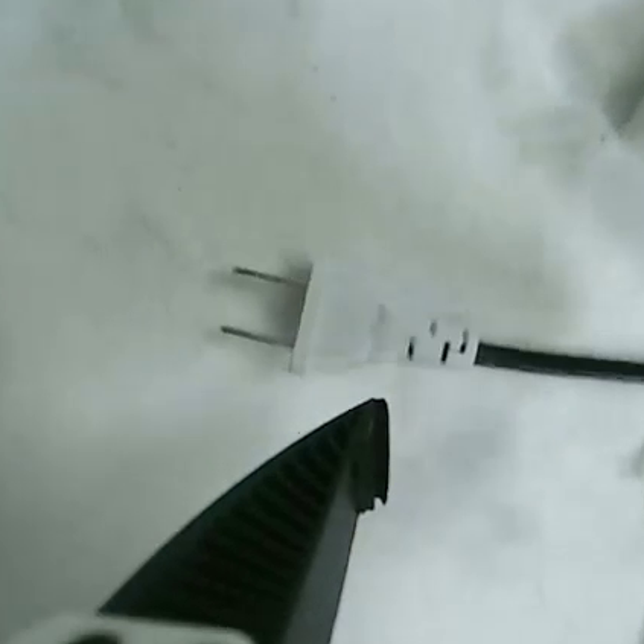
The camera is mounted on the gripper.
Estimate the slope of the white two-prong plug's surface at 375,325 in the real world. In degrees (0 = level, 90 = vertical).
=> 0 deg
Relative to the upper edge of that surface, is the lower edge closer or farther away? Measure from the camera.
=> farther away
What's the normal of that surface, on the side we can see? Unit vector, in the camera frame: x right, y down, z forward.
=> (-0.15, 0.16, -0.98)
